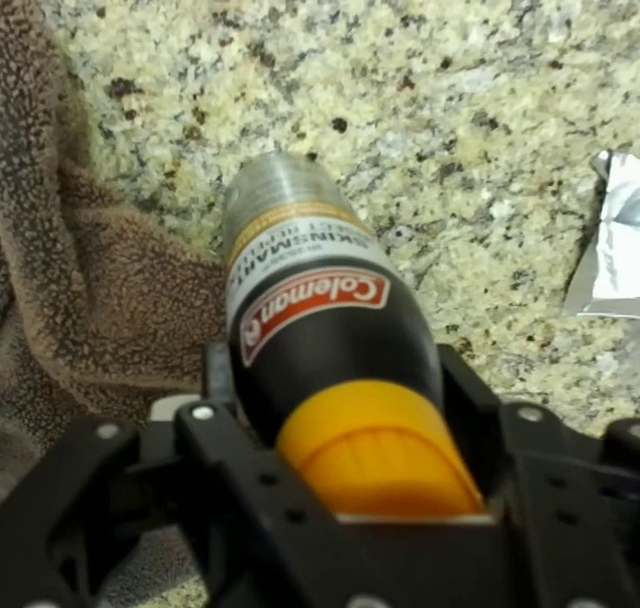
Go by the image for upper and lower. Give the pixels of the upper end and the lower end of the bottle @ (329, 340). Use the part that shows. (258, 156) and (405, 538)
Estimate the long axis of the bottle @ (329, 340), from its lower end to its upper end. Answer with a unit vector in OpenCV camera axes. x=-0.23, y=-0.58, z=0.78
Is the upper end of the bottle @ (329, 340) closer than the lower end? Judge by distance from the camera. No
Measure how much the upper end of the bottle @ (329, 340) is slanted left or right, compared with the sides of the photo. Left by 21 deg
